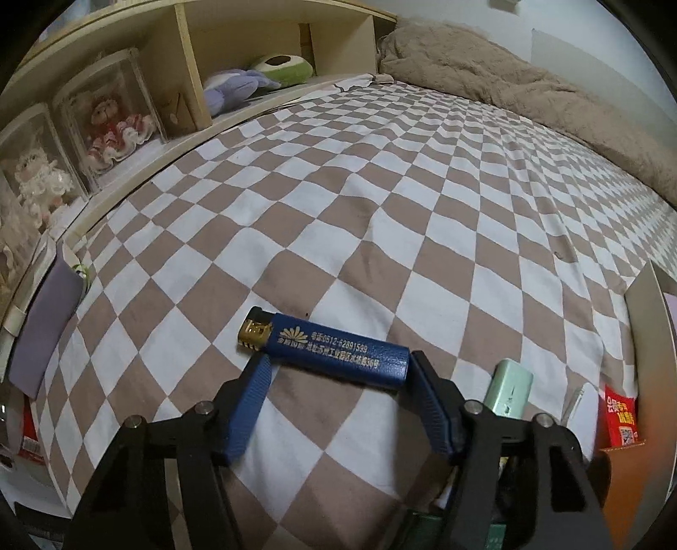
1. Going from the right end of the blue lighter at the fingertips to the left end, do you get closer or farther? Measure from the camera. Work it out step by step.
Ends: left 241,323; right 406,372
Axis, right to left (right, down, forward): [-0.95, -0.23, 0.19]
Result: farther
